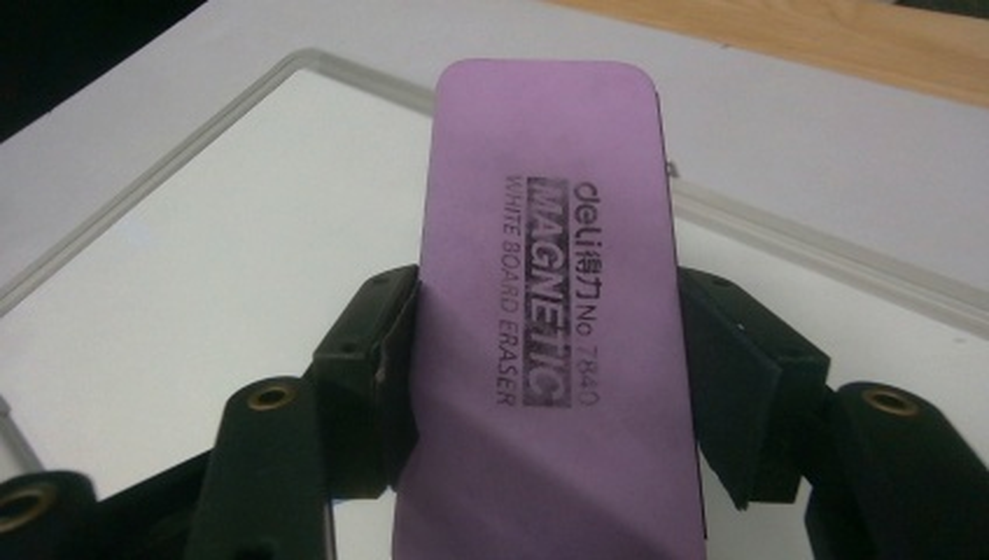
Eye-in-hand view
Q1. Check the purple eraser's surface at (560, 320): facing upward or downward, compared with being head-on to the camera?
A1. Up

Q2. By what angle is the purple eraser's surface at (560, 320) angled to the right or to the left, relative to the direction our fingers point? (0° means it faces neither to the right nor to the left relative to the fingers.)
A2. 4 degrees left

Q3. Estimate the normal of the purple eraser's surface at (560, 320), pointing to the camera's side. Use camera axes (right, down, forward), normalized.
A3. x=-0.05, y=-0.31, z=-0.95

